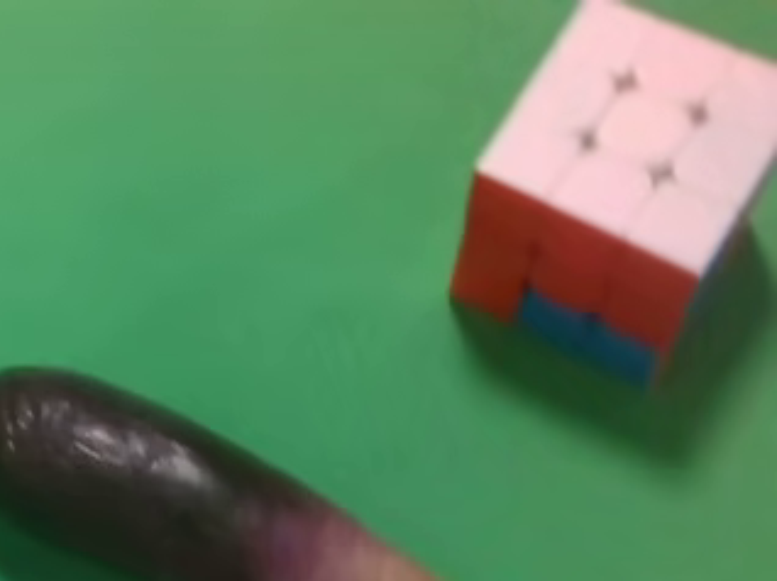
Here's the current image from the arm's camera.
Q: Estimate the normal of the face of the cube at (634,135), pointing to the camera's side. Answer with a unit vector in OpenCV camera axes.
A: x=0.03, y=-0.39, z=-0.92
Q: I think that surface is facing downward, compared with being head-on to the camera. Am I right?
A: No
